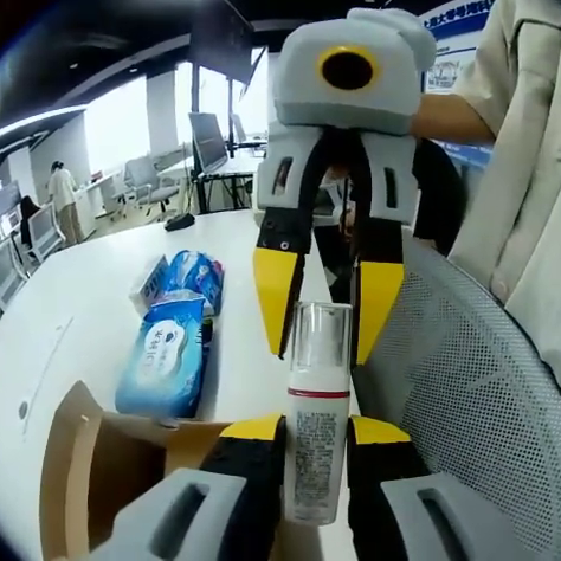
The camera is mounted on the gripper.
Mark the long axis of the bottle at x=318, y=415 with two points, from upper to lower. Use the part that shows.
x=322, y=303 and x=312, y=524
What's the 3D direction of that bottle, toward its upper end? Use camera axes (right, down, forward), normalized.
x=0.08, y=-0.94, z=0.33
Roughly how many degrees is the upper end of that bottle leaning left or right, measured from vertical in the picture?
2° right
